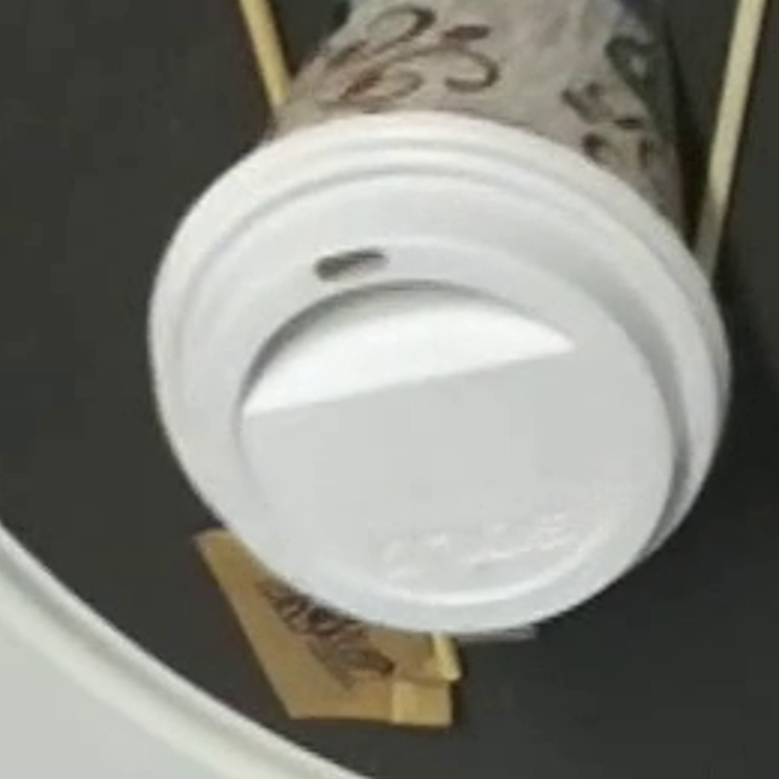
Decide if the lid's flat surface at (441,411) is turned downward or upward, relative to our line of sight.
Down
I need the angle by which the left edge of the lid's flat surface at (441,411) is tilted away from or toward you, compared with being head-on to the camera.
Away by 7°
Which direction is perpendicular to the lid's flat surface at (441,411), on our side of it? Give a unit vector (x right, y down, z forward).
(-0.11, 0.57, -0.82)
